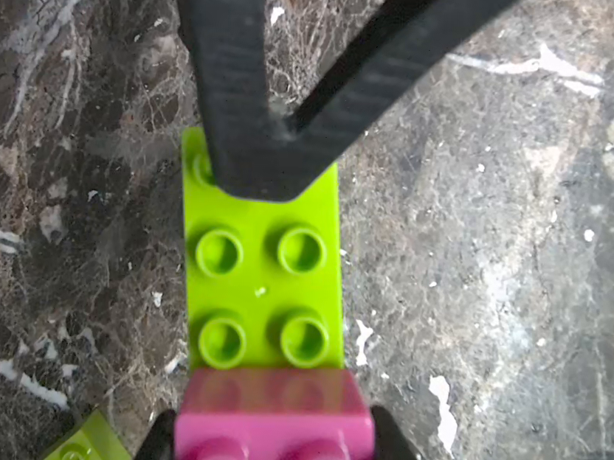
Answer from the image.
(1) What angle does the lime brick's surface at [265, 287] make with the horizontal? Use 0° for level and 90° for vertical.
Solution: 3 deg
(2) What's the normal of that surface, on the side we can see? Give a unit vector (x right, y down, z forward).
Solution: [0.04, 0.06, -1.00]
